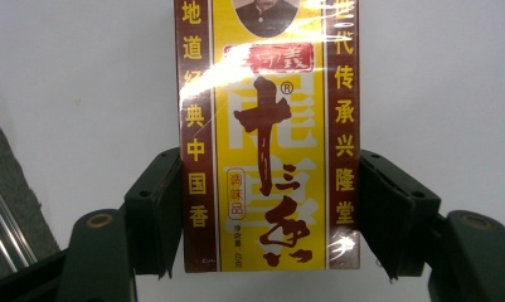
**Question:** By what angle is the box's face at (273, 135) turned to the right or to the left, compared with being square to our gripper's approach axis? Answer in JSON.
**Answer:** {"direction": "left", "degrees": 1}

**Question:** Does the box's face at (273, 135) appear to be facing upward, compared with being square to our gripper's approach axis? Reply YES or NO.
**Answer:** YES

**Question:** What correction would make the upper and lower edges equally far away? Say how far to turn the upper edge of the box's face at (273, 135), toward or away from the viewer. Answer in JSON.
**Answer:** {"turn": "away", "degrees": 1}

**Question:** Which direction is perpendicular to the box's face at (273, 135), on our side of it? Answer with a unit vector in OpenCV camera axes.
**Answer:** x=0.03, y=0.08, z=-1.00

